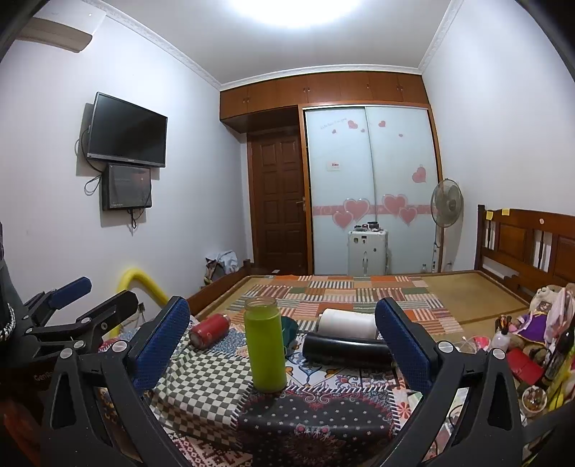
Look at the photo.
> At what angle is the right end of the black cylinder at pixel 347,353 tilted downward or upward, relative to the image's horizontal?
7° down.
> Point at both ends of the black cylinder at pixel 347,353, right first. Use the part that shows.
393,357 and 302,345
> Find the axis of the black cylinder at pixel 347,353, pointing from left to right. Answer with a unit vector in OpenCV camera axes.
x=0.90, y=0.00, z=-0.43
